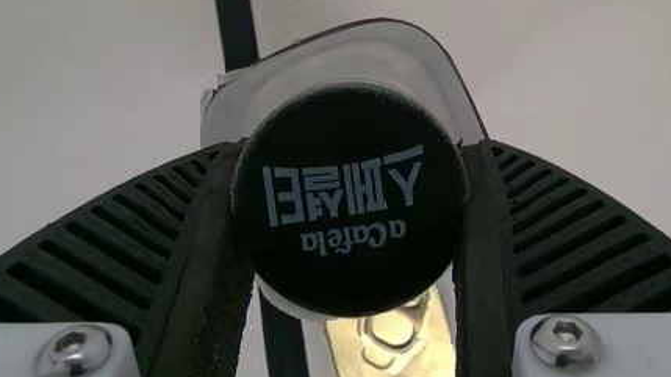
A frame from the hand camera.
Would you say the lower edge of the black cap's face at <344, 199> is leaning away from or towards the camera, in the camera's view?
Away from the camera.
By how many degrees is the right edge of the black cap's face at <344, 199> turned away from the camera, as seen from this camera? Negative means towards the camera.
-1
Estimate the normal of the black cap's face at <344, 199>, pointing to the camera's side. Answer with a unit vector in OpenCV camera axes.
(-0.04, 0.22, -0.97)
